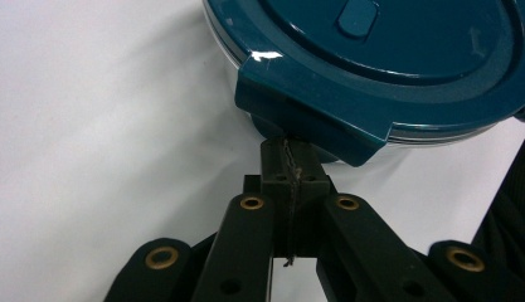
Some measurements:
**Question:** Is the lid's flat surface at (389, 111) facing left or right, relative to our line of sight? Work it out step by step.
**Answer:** Normal (right, down, forward): x=0.10, y=-0.33, z=-0.94
Result: Right.

